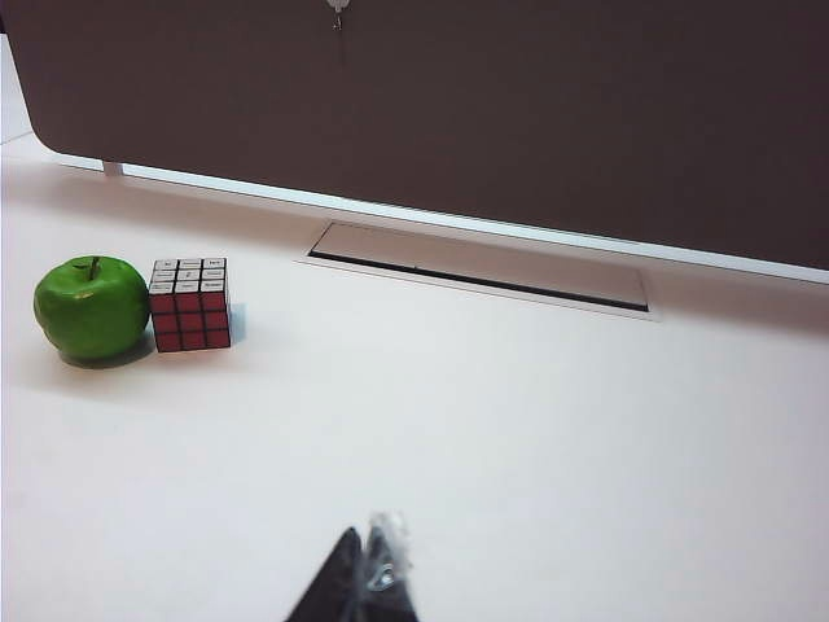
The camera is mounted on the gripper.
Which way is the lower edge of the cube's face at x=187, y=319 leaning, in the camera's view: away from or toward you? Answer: away from me
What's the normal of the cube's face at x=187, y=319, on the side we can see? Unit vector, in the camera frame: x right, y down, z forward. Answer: x=0.25, y=0.54, z=-0.80
